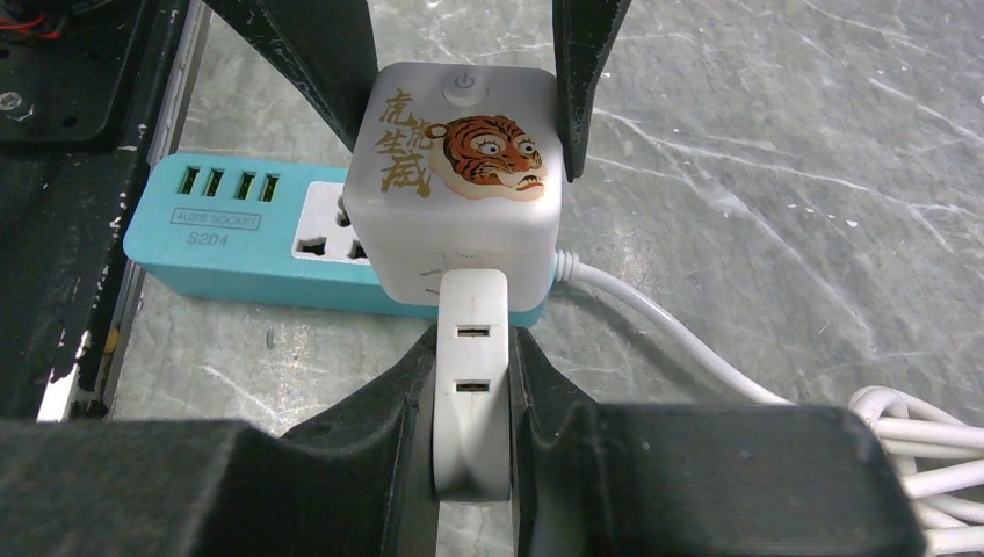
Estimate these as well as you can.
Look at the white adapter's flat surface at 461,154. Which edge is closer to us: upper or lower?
Lower
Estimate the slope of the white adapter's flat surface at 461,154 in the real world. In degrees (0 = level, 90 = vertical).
5°
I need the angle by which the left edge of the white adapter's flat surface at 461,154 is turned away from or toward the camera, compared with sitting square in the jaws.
Toward by 1°
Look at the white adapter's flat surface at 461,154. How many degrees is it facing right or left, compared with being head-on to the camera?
Left by 4°
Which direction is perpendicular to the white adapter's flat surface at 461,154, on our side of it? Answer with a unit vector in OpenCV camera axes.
(-0.01, -0.45, -0.89)
